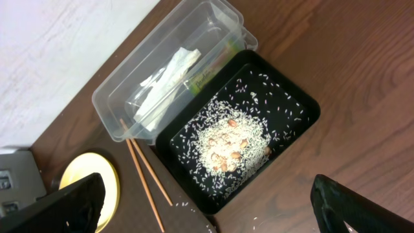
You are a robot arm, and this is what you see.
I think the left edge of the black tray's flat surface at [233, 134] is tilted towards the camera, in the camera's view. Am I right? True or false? False.
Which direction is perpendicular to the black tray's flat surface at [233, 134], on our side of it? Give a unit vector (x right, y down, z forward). [-0.35, -0.19, -0.92]
